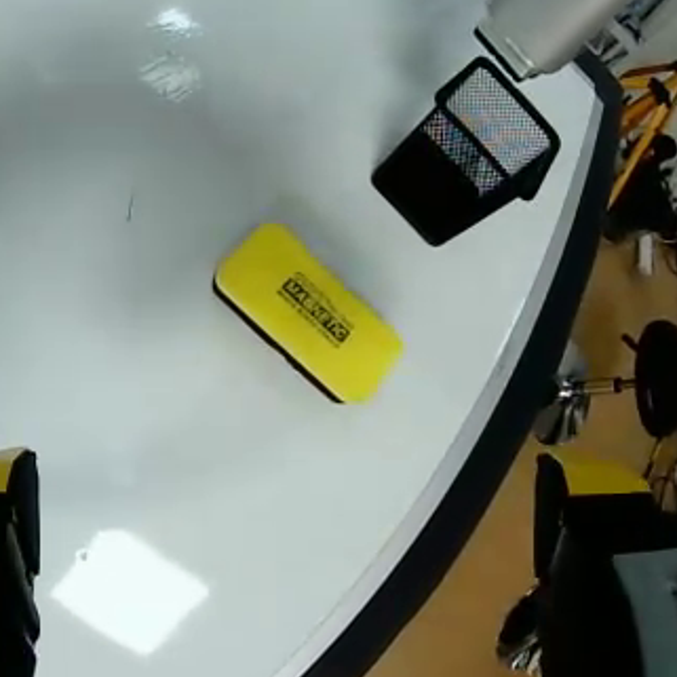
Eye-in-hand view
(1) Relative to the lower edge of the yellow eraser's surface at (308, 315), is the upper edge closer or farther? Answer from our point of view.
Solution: Farther
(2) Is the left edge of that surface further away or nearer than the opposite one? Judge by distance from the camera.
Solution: Nearer
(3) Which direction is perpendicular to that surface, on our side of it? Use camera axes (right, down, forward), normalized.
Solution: (0.34, -0.13, -0.93)
